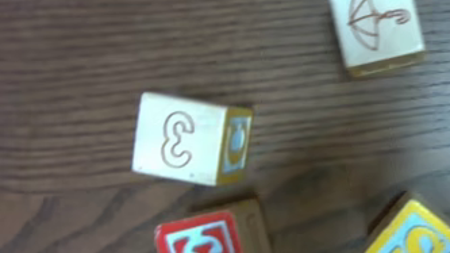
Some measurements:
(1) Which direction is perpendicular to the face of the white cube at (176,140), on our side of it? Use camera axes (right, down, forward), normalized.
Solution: (-0.38, 0.02, -0.92)
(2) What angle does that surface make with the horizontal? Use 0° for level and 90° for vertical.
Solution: 1 degree
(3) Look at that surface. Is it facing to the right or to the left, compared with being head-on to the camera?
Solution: to the left
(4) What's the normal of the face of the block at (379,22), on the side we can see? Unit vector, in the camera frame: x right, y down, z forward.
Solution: (-0.38, 0.01, -0.92)
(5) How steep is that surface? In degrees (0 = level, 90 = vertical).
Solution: 1 degree
